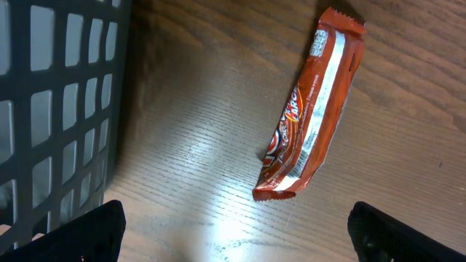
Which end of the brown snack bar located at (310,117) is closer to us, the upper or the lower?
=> upper
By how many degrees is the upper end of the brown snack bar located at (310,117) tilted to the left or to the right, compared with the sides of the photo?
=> right by 22 deg
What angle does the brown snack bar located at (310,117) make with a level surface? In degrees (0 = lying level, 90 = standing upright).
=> 1 deg
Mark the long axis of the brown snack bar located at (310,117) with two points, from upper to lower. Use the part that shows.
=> (351,12) and (273,208)
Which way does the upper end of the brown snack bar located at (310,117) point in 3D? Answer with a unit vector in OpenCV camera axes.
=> (0.28, -0.91, -0.30)
